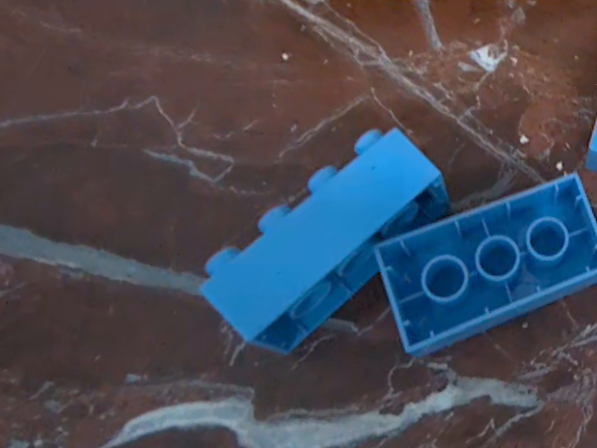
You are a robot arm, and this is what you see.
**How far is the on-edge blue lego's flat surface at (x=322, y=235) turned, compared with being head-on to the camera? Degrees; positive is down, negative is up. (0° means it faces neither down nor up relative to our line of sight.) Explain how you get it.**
Normal (right, down, forward): [-0.28, -0.28, -0.92]
Result: -16

